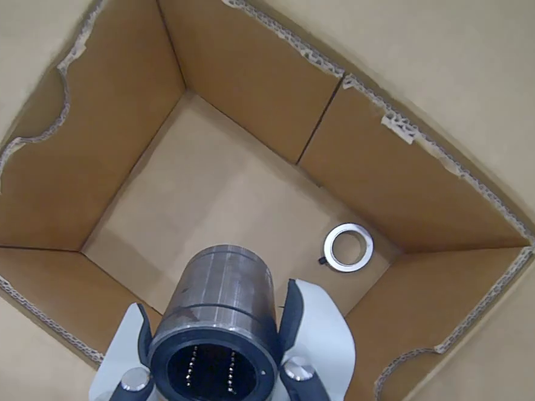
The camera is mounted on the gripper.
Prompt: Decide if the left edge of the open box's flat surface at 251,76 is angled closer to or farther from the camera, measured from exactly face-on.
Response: Farther.

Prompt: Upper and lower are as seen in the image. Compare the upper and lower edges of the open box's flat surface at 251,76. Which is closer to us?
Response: Upper.

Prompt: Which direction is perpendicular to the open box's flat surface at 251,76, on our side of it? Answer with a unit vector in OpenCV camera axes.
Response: [-0.58, 0.78, -0.21]

